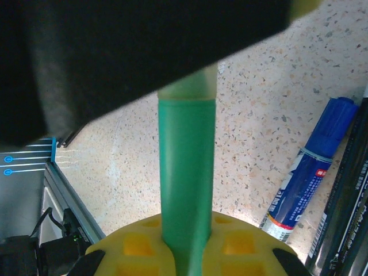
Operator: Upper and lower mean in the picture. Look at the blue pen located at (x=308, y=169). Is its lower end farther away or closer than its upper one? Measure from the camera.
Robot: farther away
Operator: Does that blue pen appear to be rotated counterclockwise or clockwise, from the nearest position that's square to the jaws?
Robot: clockwise
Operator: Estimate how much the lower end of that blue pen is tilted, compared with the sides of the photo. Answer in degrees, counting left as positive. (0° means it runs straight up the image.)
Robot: 30
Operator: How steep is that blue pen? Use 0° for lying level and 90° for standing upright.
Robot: 3 degrees
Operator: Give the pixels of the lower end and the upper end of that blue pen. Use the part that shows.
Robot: (x=270, y=234) and (x=349, y=99)
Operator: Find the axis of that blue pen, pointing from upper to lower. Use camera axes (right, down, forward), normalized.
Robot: [-0.35, 0.90, 0.27]
